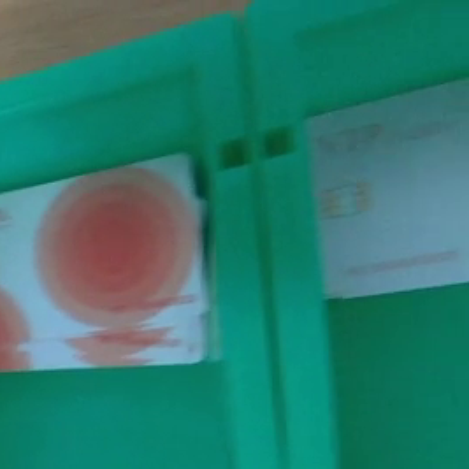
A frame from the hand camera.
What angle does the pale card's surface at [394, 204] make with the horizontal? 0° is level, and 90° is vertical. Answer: 1°.
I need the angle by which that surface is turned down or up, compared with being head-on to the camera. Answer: 12° up.
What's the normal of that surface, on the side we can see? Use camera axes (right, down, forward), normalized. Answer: x=0.03, y=-0.18, z=-0.98
